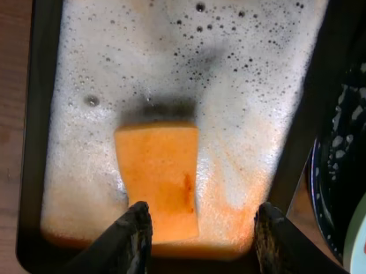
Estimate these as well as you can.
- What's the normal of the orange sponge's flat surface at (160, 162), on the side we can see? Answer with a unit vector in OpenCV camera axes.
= x=0.05, y=0.35, z=-0.94
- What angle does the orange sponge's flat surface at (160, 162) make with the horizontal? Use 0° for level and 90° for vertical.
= 3 deg
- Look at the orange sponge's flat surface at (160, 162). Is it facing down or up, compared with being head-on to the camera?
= down
